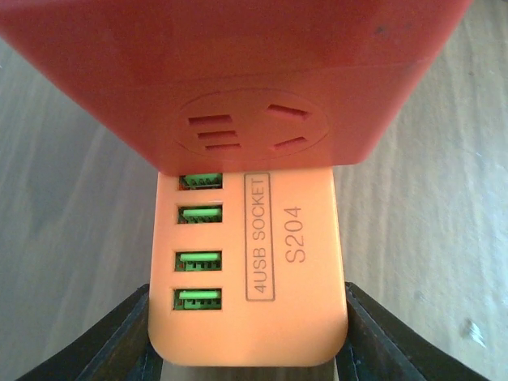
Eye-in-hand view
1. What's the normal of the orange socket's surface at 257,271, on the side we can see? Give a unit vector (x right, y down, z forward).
[-0.07, -0.24, -0.97]
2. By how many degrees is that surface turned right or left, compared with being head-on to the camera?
4 degrees left.
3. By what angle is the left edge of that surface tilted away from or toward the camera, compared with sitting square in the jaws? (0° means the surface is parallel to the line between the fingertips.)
5 degrees away.
